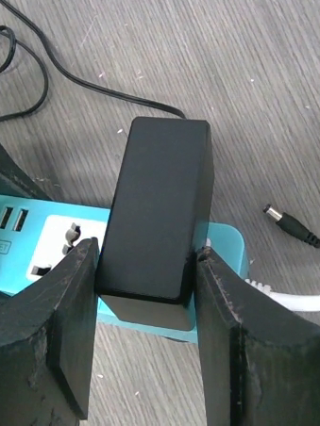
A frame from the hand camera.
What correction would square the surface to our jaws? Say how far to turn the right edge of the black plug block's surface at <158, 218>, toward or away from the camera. Turn it away from the camera by 7 deg.
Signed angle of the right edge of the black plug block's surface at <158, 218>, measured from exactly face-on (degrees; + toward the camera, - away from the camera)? 7
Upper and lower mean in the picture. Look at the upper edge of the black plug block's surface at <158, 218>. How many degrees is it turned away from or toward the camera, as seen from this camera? Away from the camera by 19 deg.
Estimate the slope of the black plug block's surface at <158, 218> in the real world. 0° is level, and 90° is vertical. 22 deg.
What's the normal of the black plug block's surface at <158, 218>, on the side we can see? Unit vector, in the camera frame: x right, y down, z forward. (-0.12, -0.34, -0.93)
